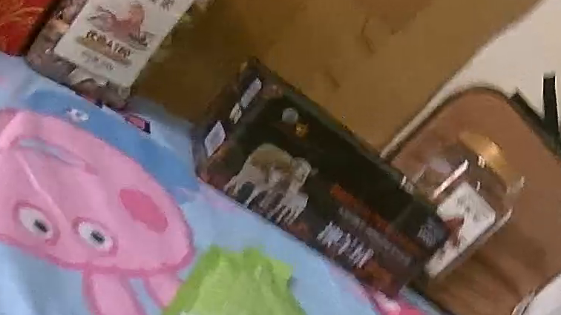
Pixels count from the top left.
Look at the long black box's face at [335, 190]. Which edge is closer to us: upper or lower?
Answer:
Upper
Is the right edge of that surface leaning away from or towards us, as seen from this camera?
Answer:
Away
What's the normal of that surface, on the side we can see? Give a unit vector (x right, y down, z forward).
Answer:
(0.19, 0.32, -0.93)
